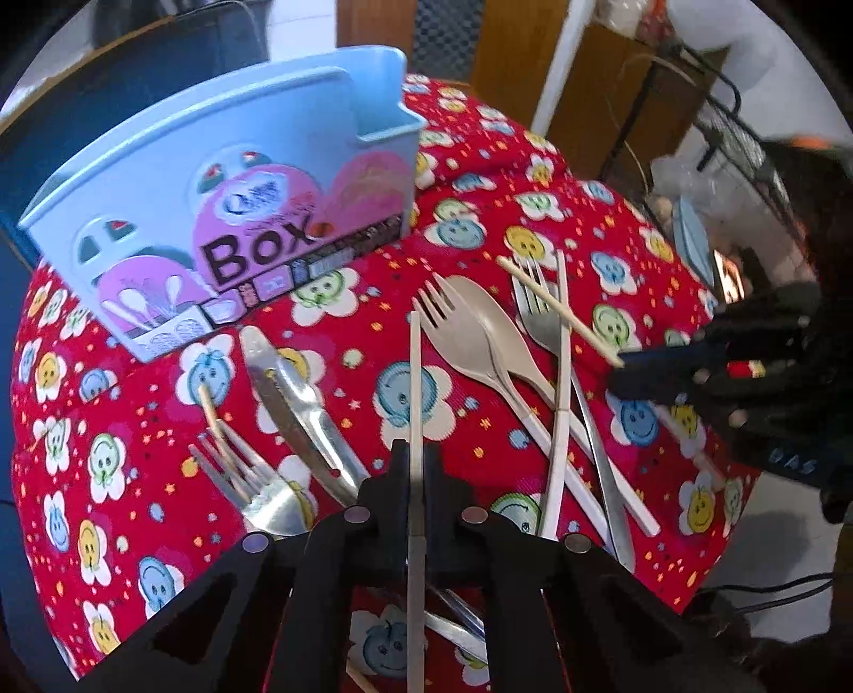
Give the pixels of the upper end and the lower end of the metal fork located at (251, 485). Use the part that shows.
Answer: (207, 427) and (300, 538)
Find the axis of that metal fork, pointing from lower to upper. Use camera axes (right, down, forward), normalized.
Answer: x=-0.75, y=-0.64, z=0.19
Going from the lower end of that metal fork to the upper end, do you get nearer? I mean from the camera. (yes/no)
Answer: No
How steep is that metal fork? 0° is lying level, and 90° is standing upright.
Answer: 3 degrees
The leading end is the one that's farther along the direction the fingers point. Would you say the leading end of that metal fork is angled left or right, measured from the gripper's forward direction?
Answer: Left
